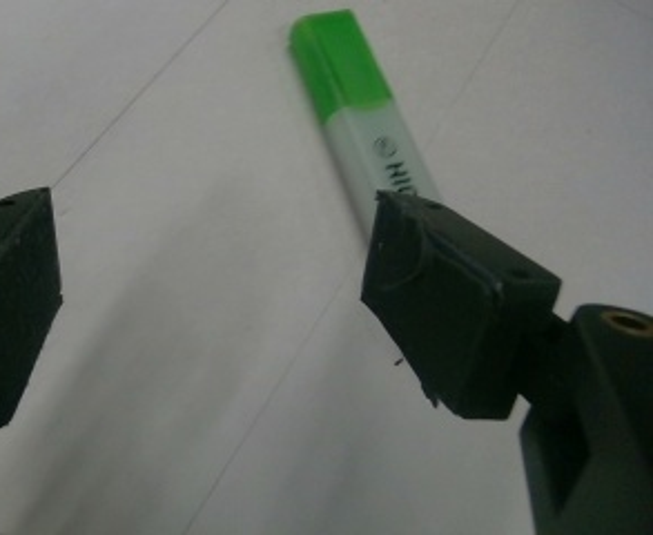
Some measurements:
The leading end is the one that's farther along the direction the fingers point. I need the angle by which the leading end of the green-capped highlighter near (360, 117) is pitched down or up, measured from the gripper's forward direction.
56° up
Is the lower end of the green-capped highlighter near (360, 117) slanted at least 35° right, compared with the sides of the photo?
no
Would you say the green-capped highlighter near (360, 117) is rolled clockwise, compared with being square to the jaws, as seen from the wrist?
no
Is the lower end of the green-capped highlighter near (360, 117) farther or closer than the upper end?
closer
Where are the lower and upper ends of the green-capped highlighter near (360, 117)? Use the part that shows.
(407, 218) and (311, 12)
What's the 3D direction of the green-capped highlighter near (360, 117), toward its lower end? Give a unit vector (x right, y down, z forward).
(0.35, 0.92, -0.17)
